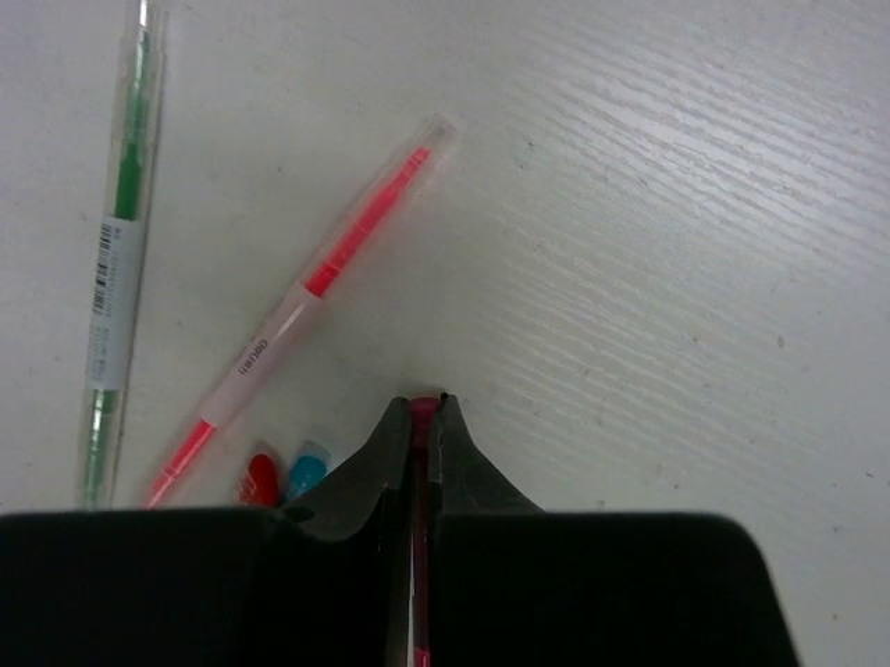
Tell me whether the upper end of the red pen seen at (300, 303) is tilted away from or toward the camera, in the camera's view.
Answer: Toward the camera.
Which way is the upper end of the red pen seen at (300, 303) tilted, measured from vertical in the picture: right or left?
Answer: Right.
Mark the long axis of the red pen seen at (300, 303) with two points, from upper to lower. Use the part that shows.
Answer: (443, 119) and (146, 505)
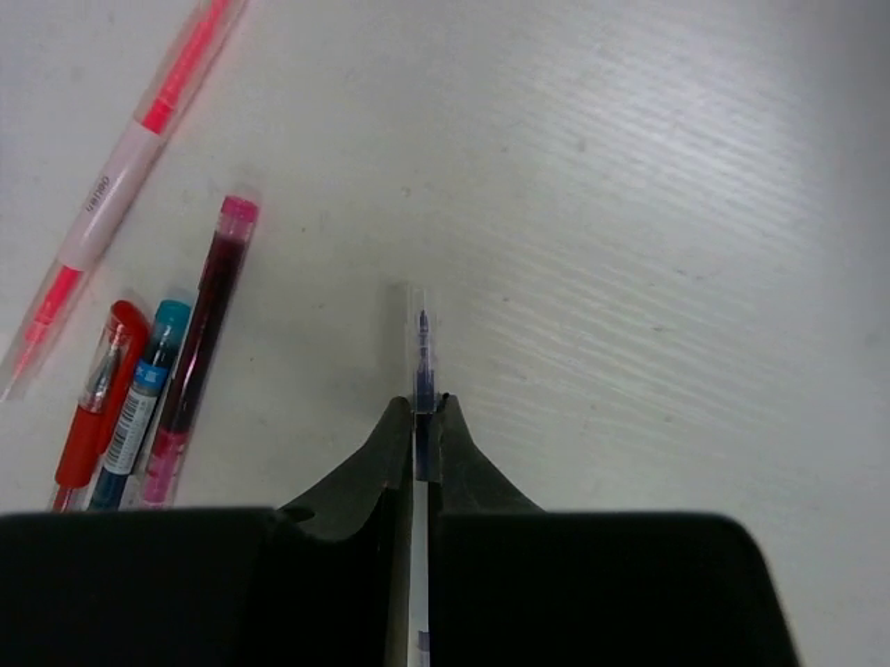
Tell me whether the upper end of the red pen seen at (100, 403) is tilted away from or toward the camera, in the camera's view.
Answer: Toward the camera.
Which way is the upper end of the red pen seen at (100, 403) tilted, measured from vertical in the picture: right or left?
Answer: Right.
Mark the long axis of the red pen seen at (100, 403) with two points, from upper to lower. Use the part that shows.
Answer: (137, 304) and (60, 511)
